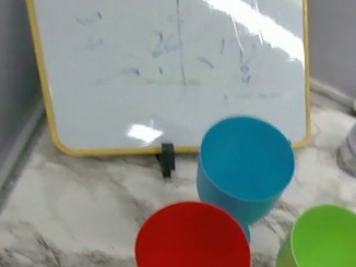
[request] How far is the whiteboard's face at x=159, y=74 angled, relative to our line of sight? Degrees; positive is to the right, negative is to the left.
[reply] 9
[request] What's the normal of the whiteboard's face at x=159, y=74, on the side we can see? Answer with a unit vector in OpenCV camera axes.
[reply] (0.19, -0.05, -0.98)
